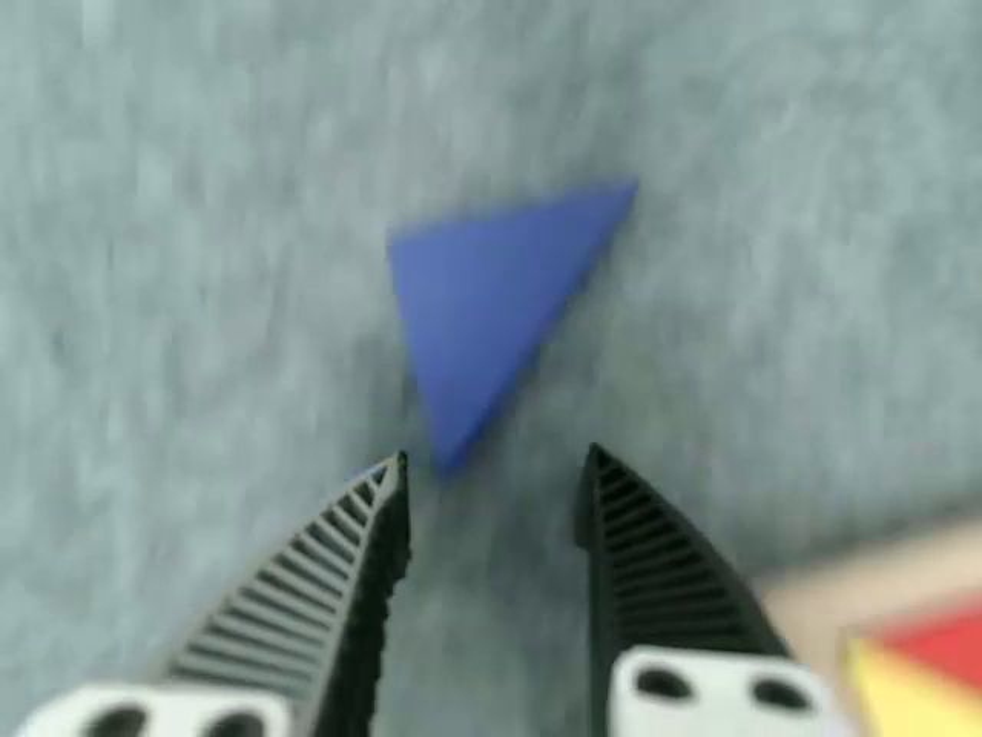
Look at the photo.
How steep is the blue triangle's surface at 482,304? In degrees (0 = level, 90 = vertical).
4°.
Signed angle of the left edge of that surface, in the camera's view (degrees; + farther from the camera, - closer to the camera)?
4
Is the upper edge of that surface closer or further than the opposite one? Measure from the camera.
Further.
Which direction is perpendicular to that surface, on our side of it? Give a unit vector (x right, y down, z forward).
(-0.06, -0.09, -0.99)
